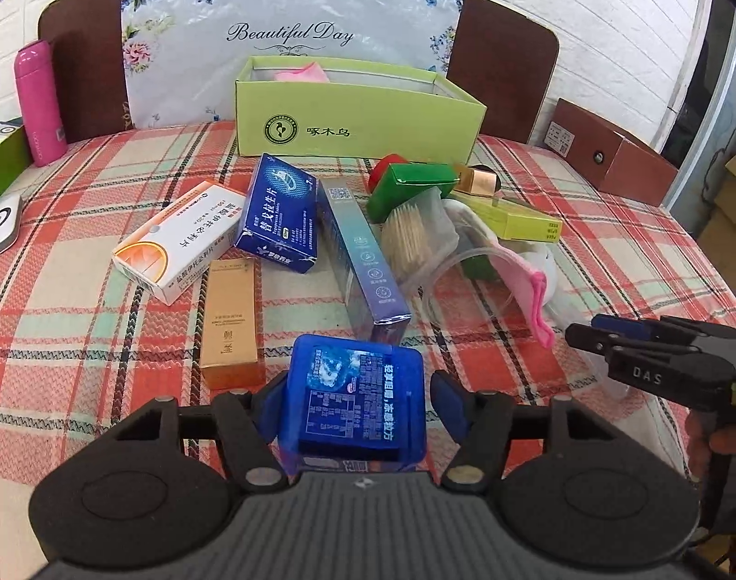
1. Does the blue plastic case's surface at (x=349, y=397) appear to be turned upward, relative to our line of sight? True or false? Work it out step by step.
Normal (right, down, forward): [0.19, -0.66, -0.73]
Result: true
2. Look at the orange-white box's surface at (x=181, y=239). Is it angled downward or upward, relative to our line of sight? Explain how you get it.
Normal (right, down, forward): [0.19, -0.65, -0.74]
Result: up
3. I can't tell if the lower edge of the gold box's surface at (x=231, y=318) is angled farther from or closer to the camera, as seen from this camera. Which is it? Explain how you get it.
Normal (right, down, forward): [0.15, -0.69, -0.71]
Result: closer
